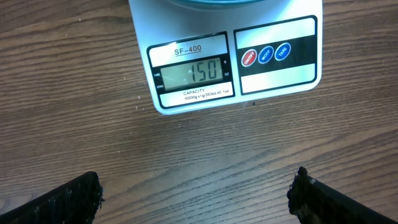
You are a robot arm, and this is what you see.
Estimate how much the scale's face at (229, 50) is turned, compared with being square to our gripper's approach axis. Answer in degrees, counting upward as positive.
8
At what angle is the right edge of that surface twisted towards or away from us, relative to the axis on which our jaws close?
Away from us by 1 deg.
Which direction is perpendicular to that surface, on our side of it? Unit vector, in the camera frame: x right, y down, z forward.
x=0.01, y=0.31, z=-0.95
